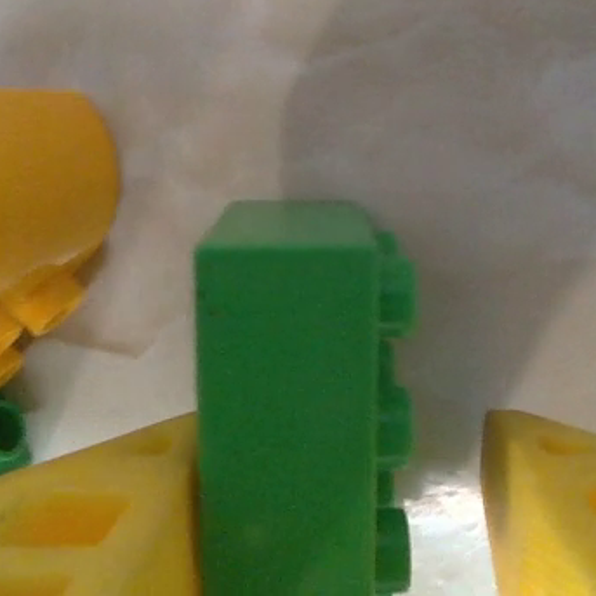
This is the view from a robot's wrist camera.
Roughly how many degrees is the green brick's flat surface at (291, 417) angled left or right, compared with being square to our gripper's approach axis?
0 degrees
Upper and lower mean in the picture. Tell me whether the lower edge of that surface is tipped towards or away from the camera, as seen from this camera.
Away from the camera
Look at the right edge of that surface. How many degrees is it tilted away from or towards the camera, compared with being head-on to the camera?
Towards the camera by 5 degrees
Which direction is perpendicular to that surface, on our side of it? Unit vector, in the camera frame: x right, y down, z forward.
(-0.07, 0.27, -0.96)
